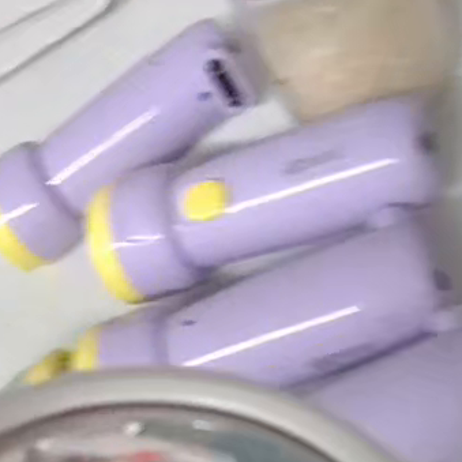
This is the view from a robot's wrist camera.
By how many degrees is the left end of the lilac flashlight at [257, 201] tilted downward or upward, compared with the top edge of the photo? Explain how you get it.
Ends: left [91, 257]; right [433, 140]
Result: Down by 19 deg
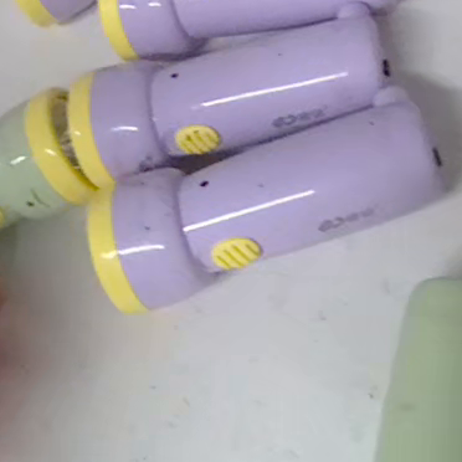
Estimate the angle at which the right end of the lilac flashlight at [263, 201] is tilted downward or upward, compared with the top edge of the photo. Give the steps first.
Ends: right [432, 137]; left [94, 264]
Result: Up by 21 deg
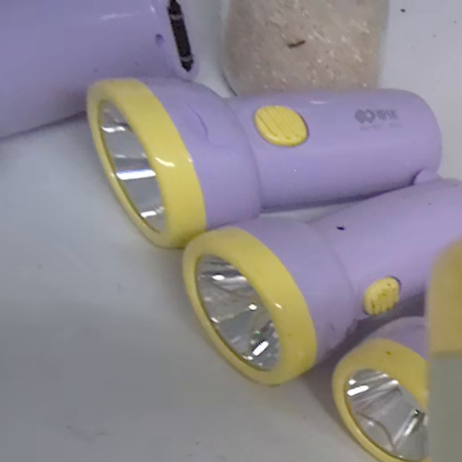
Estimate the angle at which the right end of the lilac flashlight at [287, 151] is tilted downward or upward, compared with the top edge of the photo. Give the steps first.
Ends: right [440, 137]; left [103, 167]
Result: Up by 5 deg
